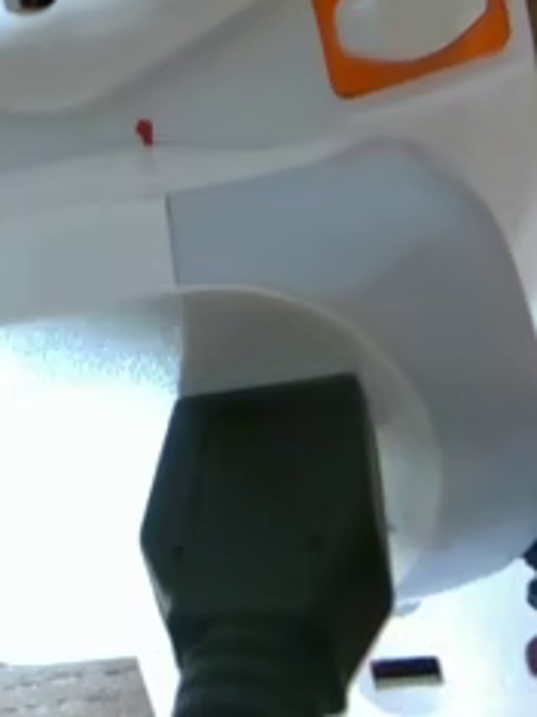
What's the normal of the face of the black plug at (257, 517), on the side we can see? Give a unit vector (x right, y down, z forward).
[-0.15, -0.89, -0.42]
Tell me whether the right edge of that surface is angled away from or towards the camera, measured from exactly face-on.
towards
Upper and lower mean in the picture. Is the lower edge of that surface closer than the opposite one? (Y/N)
Y
